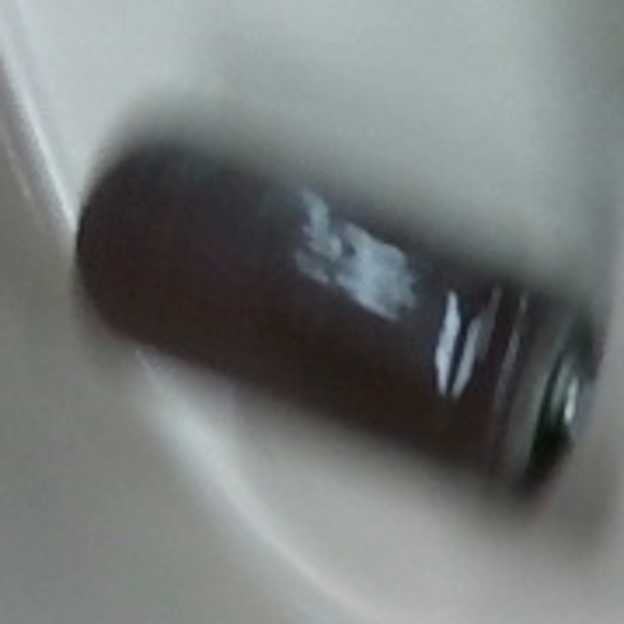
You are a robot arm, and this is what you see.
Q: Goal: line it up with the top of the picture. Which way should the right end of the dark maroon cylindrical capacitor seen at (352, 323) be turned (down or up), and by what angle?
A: turn it up by 23°
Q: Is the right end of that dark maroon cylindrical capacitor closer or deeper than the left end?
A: closer
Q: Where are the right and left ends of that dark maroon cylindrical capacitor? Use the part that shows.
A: (580, 421) and (84, 208)
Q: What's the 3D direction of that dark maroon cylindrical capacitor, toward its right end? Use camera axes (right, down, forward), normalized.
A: [0.88, 0.33, -0.34]
